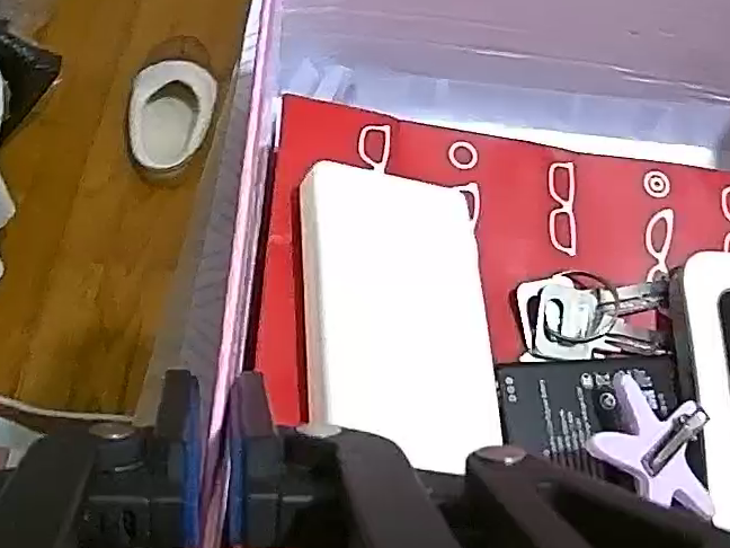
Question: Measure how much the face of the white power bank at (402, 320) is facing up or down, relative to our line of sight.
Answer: 26 degrees up

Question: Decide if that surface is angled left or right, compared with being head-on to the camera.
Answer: right

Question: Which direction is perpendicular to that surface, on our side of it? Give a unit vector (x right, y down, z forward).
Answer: (0.43, -0.43, -0.80)

